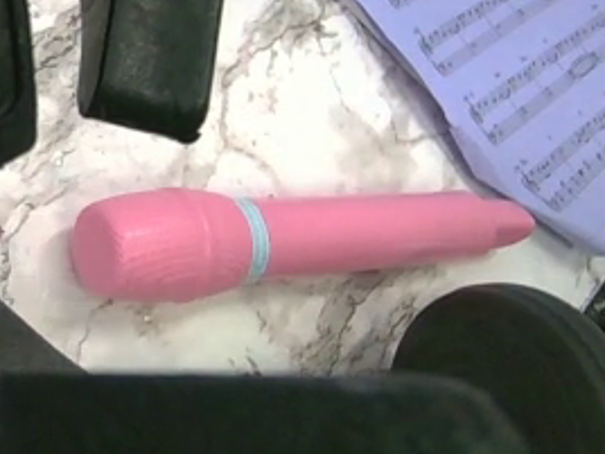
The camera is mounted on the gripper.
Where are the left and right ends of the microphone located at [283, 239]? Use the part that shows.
[71, 254] and [534, 221]
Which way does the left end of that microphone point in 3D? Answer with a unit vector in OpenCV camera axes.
[-0.69, 0.06, -0.73]
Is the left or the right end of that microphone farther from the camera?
the right end
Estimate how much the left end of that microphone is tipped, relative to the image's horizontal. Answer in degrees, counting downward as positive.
4
